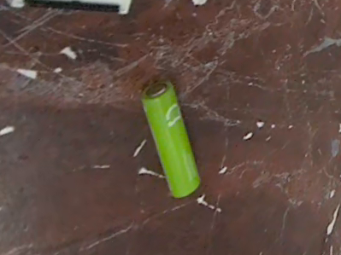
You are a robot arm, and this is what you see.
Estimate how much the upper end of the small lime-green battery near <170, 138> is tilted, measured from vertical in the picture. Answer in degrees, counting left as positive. 16
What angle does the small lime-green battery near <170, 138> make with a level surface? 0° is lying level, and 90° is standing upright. 1 degree.
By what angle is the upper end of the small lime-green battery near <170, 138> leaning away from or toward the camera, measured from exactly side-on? 32 degrees toward.
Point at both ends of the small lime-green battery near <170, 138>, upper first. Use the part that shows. <153, 79> and <188, 198>
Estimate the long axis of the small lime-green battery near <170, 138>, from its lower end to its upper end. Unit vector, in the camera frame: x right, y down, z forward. (-0.29, -0.80, -0.52)
